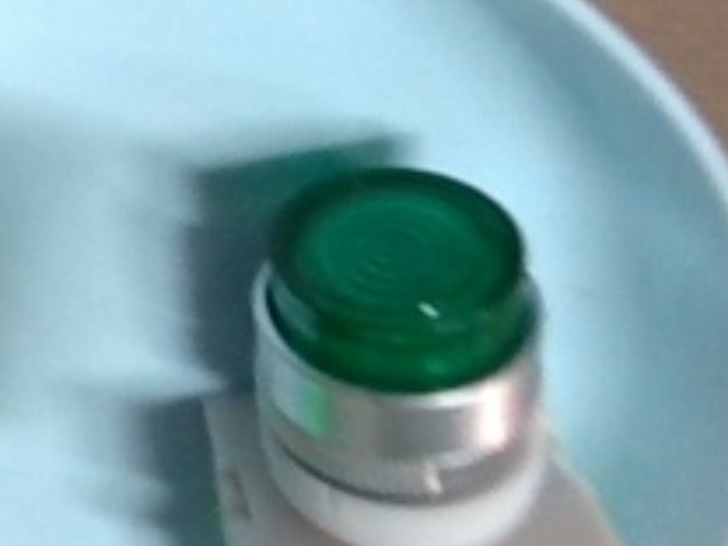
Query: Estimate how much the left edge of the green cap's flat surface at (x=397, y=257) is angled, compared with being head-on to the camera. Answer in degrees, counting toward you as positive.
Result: 1
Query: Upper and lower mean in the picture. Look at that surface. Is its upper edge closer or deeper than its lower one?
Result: Deeper
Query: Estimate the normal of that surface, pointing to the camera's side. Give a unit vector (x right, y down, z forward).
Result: [0.00, -0.46, -0.89]
